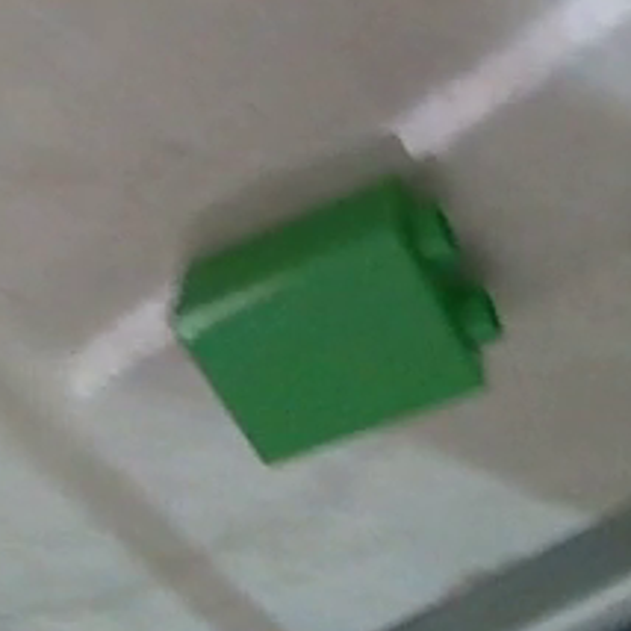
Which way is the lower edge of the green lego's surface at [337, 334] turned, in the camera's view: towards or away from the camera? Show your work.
Normal (right, down, forward): [-0.08, 0.57, -0.81]
Result: away
